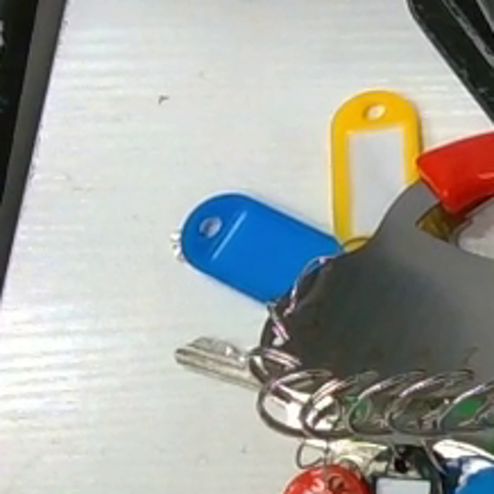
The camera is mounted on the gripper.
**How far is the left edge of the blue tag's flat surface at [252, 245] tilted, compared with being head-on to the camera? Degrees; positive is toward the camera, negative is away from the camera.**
-31

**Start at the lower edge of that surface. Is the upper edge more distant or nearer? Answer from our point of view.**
More distant.

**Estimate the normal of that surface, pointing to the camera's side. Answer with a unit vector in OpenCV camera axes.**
x=-0.48, y=-0.34, z=-0.81

